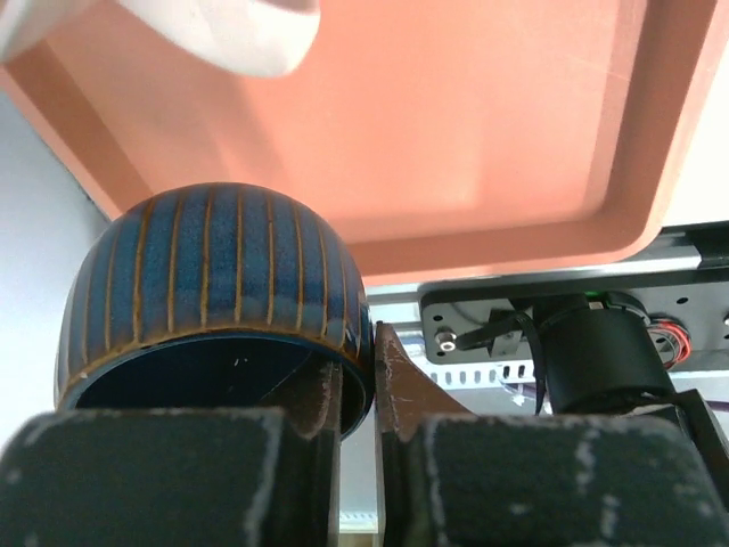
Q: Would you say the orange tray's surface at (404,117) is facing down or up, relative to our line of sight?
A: down
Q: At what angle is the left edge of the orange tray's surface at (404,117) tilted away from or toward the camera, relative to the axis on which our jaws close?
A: away by 3°
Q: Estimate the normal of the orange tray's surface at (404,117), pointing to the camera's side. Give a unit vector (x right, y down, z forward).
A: x=-0.05, y=0.72, z=-0.70
